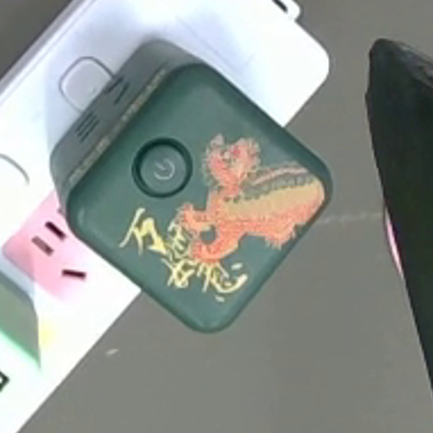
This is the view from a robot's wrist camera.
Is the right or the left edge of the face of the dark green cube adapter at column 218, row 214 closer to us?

The left edge.

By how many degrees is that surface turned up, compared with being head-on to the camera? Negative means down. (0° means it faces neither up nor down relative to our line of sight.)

-15

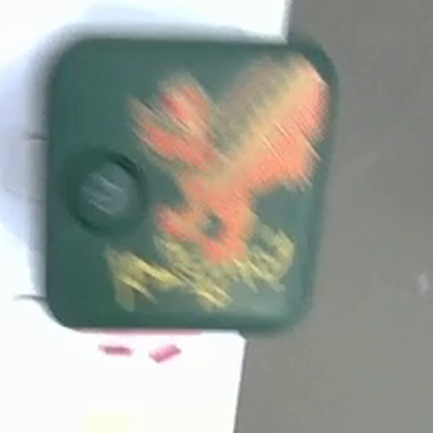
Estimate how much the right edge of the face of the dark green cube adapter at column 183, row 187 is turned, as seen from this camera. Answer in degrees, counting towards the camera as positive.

-6

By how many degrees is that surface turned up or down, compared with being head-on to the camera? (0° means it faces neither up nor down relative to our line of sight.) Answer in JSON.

{"direction": "down", "degrees": 5}

